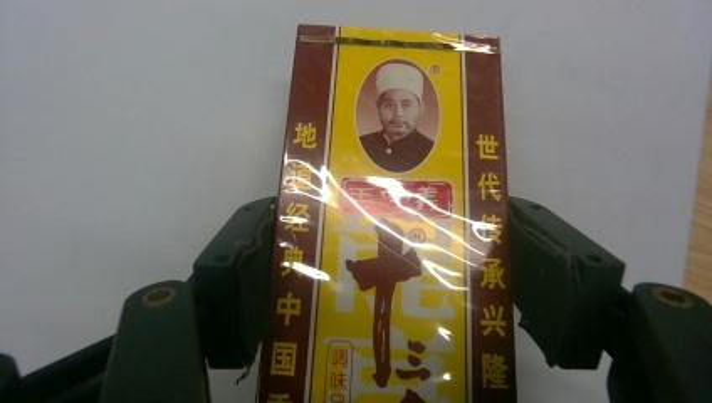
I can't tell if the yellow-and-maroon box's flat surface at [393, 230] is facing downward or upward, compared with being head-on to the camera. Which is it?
Upward
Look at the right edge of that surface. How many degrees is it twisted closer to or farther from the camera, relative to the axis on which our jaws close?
0 deg
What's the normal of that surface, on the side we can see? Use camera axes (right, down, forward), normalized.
[0.01, -0.22, -0.98]
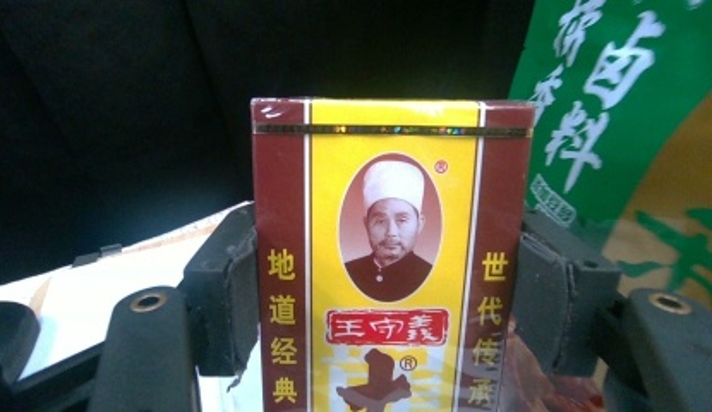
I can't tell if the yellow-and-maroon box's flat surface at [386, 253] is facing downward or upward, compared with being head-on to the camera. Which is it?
Downward
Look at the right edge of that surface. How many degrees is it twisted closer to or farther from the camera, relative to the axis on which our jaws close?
0 deg
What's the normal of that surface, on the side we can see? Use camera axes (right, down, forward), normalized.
[0.02, 0.20, -0.98]
